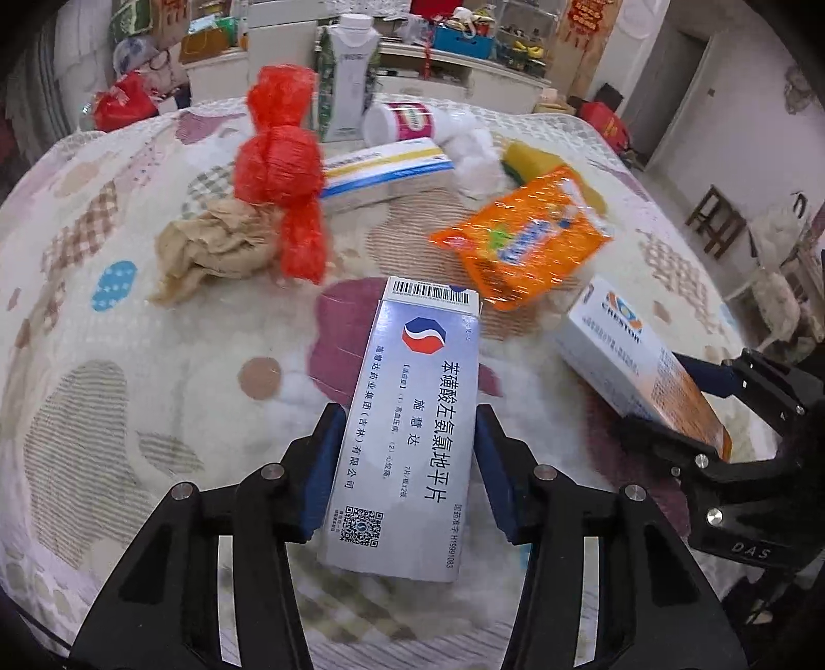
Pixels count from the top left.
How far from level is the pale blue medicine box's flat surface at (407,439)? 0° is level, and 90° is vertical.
2 degrees
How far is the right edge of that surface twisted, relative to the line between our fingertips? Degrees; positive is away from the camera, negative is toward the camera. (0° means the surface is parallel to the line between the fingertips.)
7
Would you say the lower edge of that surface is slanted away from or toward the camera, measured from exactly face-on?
toward
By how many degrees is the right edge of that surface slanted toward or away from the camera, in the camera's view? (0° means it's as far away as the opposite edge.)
away by 9 degrees
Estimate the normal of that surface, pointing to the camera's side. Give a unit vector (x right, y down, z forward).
[0.16, -0.54, -0.82]
